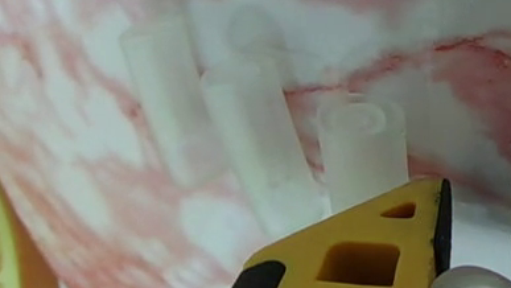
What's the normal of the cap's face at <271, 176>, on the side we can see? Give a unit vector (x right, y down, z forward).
[-0.39, 0.64, -0.66]
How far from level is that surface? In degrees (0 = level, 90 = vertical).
13 degrees
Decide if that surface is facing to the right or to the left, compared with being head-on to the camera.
Left
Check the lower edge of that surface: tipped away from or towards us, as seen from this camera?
Away
